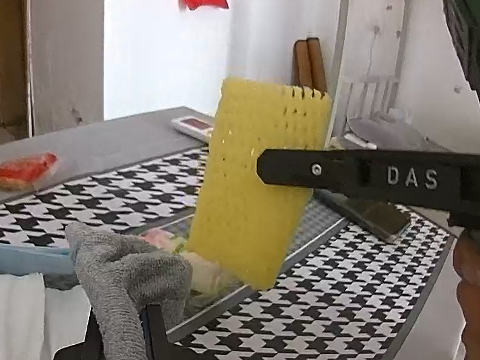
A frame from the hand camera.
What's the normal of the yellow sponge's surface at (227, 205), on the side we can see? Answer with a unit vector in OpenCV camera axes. x=-0.47, y=-0.09, z=-0.88
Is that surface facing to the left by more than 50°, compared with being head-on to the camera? No.
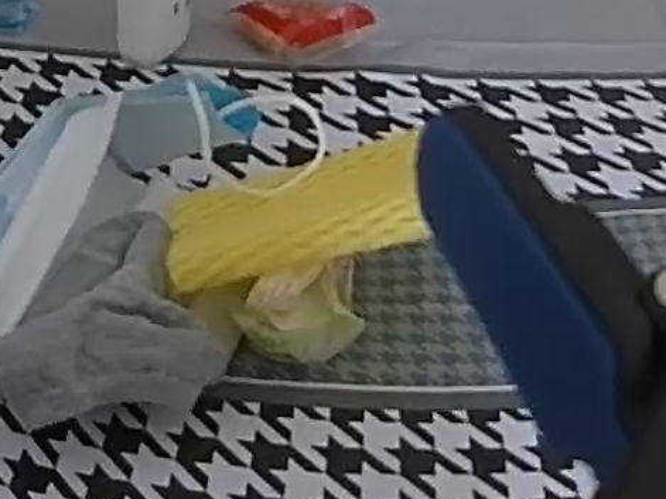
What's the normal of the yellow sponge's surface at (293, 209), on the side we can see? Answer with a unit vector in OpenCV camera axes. x=-0.19, y=-0.81, z=-0.56
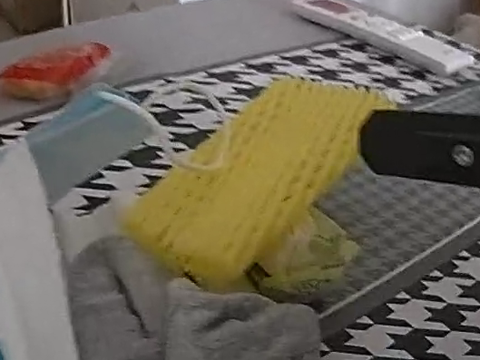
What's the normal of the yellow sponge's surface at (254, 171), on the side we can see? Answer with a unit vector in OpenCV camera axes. x=-0.25, y=-0.75, z=-0.61
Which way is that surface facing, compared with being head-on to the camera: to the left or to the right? Left.
